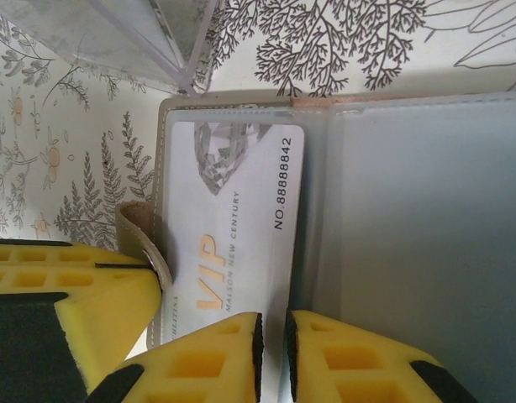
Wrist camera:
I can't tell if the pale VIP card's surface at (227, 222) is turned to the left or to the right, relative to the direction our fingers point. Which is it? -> to the left
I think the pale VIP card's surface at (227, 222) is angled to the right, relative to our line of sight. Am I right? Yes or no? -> no
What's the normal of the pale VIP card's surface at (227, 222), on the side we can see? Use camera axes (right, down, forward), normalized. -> [-0.61, 0.05, -0.79]
